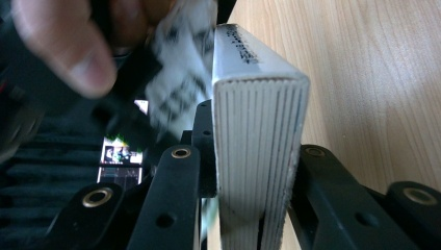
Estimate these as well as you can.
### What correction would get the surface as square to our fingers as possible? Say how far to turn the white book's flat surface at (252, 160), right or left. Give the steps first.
Normal (right, down, forward): [-0.01, 0.45, -0.89]
Fingers: [0.00, -0.30, 0.95]
Result: Turn it 1° right.

